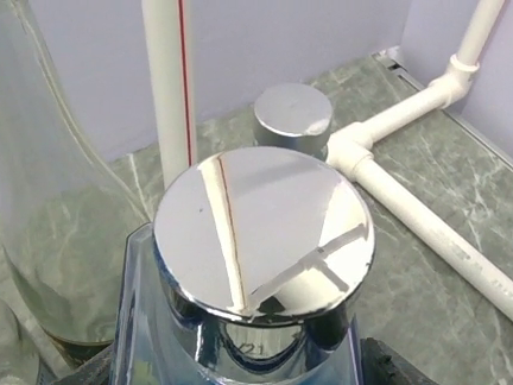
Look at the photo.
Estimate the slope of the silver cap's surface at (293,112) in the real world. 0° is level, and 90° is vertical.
3 deg
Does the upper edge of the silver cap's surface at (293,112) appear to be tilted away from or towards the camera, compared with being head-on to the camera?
away
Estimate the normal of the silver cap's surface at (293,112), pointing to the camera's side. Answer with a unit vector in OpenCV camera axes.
x=0.00, y=-0.63, z=-0.77
